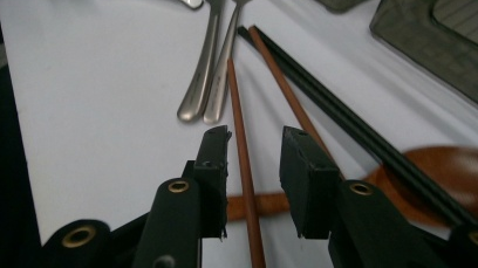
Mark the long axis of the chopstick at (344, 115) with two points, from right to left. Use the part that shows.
(470, 228) and (250, 31)
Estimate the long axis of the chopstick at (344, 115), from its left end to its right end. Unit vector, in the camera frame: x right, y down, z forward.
[0.52, 0.70, -0.49]
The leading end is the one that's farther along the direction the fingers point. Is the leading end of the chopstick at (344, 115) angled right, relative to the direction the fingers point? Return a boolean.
false
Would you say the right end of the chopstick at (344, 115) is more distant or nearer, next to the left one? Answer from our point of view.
nearer
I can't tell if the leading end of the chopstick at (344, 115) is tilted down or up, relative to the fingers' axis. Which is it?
up
